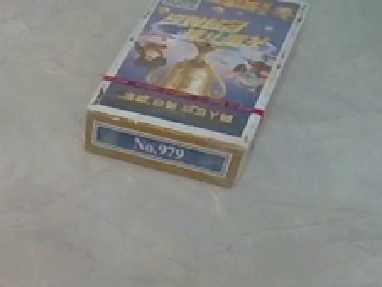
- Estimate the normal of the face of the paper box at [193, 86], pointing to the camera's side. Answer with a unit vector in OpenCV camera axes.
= x=0.13, y=-0.75, z=-0.65
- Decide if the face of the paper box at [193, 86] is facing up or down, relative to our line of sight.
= up
